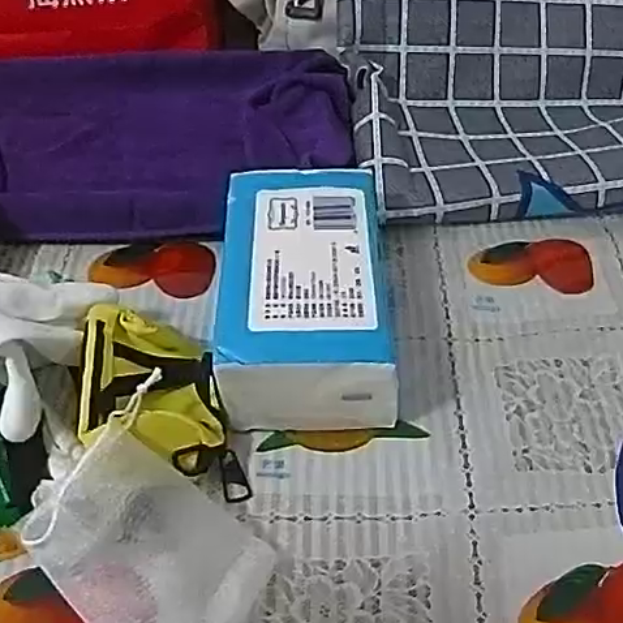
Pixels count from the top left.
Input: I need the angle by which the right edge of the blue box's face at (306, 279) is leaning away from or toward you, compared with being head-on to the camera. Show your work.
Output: Normal (right, down, forward): x=-0.02, y=-0.69, z=-0.72
Result: Toward by 2°.
